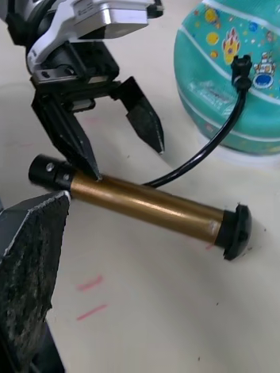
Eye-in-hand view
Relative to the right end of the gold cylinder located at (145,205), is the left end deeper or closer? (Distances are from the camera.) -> deeper
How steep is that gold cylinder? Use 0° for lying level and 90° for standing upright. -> 4°
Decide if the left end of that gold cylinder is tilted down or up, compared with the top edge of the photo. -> up
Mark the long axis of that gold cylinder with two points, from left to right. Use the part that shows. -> (71,182) and (220,228)
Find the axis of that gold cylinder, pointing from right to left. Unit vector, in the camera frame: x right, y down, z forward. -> x=-0.93, y=-0.28, z=0.22
